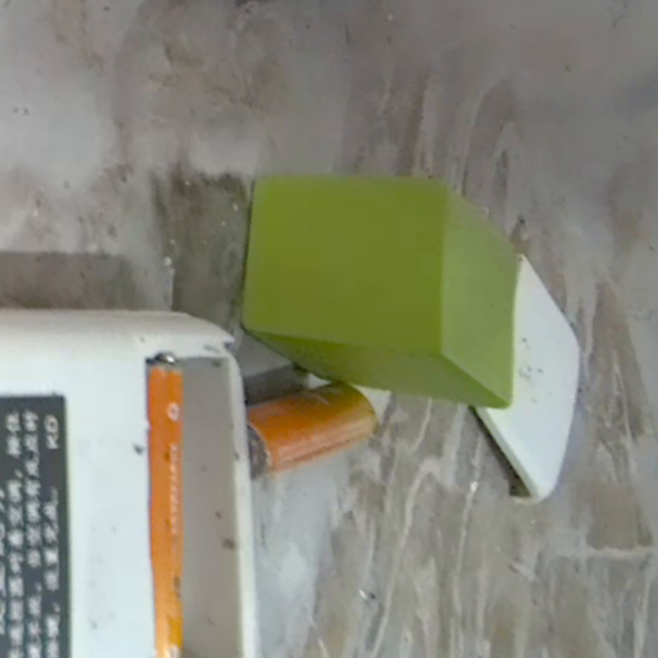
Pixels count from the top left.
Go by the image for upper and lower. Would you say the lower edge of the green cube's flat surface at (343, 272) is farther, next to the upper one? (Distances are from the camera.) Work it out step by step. Normal (right, down, forward): (-0.34, -0.25, -0.90)
Result: no
